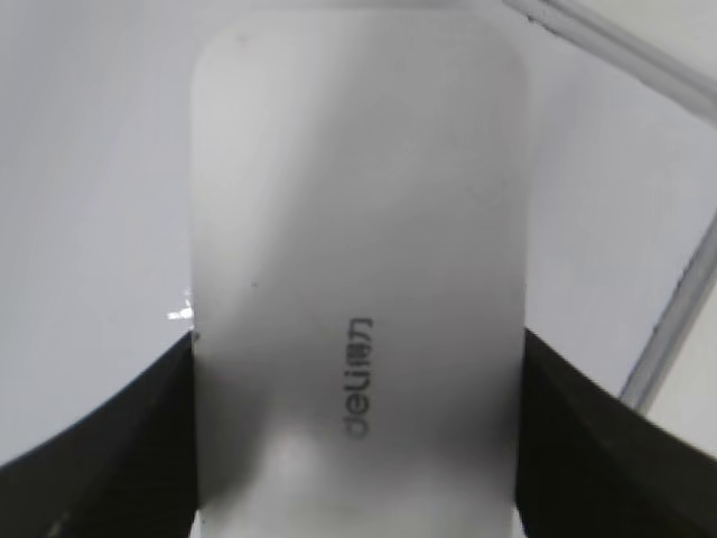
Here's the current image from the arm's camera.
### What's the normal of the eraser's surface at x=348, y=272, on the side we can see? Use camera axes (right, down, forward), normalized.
(0.00, 0.14, -0.99)

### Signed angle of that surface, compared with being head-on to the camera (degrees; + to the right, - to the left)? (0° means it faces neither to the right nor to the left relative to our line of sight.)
-1

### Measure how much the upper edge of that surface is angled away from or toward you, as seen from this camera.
Toward by 8°

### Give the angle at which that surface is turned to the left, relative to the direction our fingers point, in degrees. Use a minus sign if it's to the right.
2

